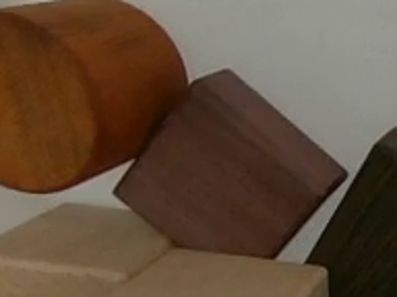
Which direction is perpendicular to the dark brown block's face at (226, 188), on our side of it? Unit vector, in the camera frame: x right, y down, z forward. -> (-0.40, 0.23, -0.88)
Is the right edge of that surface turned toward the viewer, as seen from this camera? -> Yep.
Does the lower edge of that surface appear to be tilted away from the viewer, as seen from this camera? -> Yep.
